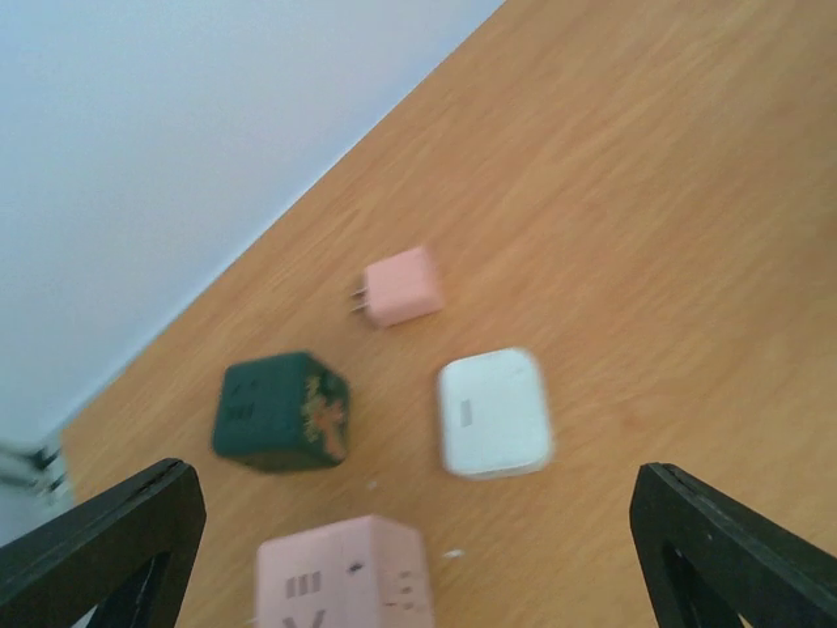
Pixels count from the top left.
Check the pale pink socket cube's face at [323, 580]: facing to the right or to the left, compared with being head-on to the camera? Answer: To the left
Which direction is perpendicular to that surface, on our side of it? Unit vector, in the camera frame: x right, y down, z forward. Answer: [-0.39, -0.48, -0.79]
